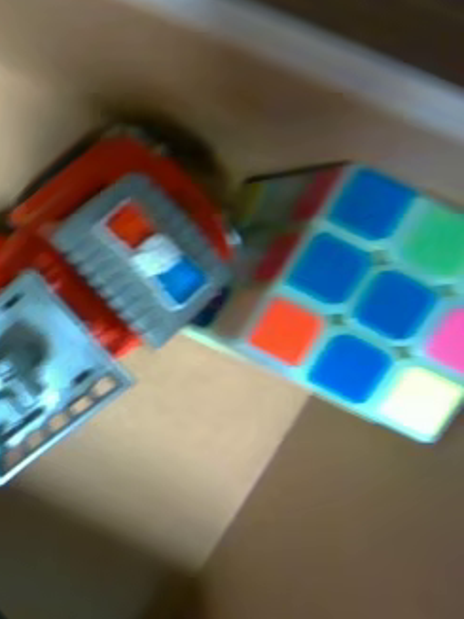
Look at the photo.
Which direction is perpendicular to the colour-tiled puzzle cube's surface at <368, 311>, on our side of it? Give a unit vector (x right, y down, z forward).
[0.40, 0.10, -0.91]
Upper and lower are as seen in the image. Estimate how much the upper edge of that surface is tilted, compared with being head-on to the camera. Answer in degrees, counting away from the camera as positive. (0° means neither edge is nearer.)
-7
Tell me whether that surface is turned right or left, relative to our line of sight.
right
